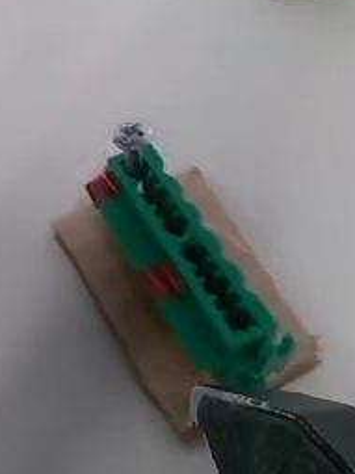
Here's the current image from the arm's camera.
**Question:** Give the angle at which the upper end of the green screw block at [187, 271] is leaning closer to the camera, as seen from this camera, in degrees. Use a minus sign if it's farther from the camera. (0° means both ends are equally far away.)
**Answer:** -19

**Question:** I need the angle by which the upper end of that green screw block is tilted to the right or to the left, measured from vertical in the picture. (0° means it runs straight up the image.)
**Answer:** 34° left

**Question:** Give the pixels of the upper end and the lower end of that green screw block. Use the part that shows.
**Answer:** [110, 159] and [265, 387]

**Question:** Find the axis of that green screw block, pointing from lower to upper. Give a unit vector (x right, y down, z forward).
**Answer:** x=-0.53, y=-0.78, z=0.35

